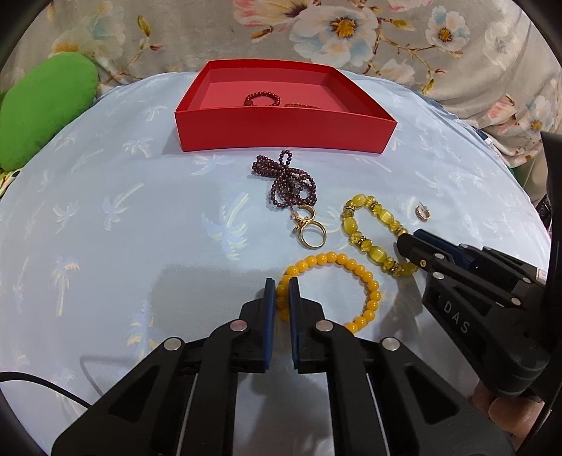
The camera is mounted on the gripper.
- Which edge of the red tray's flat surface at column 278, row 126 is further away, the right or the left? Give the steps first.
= Normal (right, down, forward): [0.15, 0.81, -0.56]
Result: right
